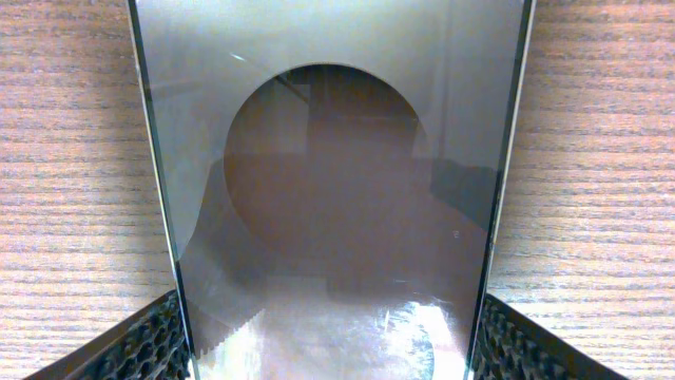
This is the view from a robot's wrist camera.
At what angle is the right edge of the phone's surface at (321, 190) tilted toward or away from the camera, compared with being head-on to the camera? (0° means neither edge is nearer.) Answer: Toward by 3°
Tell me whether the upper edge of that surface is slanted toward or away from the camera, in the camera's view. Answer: Toward
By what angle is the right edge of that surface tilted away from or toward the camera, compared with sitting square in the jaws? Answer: 0°
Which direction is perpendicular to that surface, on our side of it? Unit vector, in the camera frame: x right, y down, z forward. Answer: [0.00, 0.31, -0.95]
